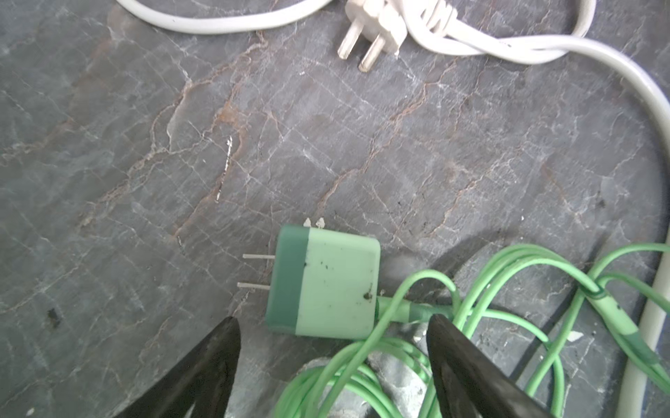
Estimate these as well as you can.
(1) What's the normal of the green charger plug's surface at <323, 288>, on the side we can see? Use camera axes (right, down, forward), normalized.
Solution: (0.11, -0.09, -0.99)
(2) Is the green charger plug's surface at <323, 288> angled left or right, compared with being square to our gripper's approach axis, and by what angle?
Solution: 7 degrees right.
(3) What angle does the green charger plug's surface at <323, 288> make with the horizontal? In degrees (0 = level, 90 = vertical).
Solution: 3 degrees.
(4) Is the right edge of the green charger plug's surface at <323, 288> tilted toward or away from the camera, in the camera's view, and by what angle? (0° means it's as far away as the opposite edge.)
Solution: 4 degrees away.
